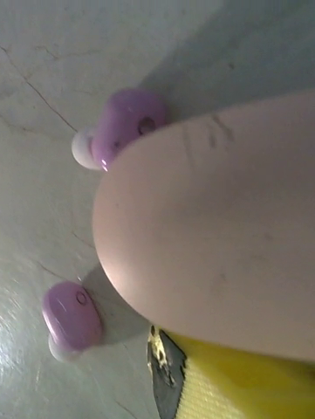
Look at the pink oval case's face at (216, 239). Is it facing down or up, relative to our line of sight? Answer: down
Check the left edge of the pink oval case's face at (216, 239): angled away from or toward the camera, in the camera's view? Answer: away from the camera
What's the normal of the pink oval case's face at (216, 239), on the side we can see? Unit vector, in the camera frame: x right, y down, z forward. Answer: (-0.45, 0.18, -0.87)
